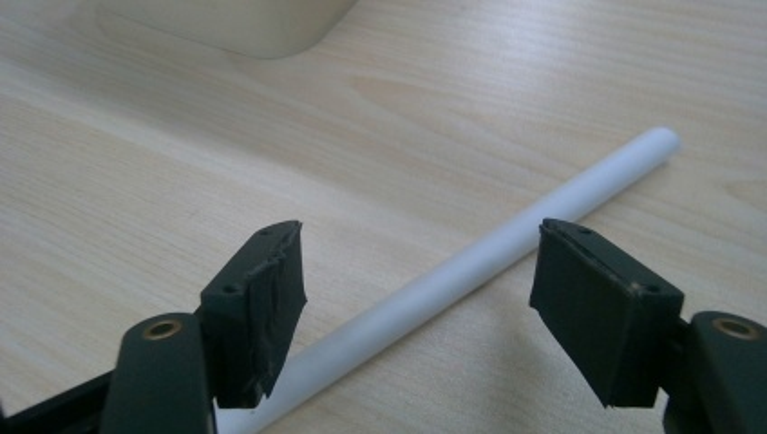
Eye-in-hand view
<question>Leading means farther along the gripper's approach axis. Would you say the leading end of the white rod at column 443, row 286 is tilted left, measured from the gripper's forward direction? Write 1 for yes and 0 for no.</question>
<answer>0</answer>
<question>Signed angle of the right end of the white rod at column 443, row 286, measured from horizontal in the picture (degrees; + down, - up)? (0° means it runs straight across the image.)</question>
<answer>-33</answer>
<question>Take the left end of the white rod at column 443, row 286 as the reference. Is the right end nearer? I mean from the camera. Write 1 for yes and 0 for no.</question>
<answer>0</answer>
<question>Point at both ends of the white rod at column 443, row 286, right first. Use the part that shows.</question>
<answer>column 675, row 133 and column 219, row 431</answer>
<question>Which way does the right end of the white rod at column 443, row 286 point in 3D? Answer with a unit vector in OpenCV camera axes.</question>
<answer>x=0.84, y=-0.50, z=0.20</answer>
